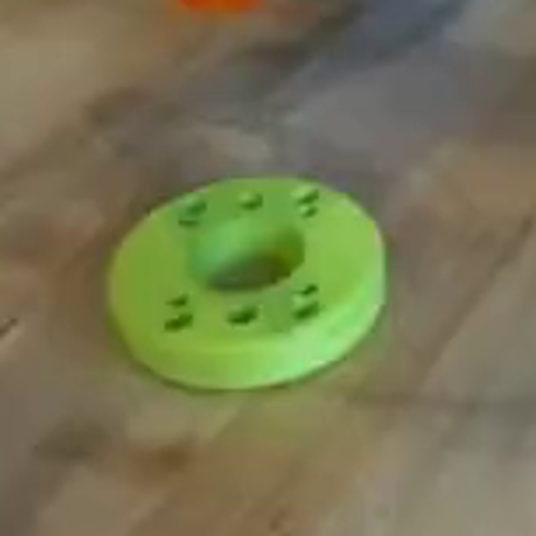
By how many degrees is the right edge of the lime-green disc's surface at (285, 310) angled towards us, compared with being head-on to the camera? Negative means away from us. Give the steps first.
Normal (right, down, forward): x=-0.15, y=-0.75, z=-0.65
Result: 12

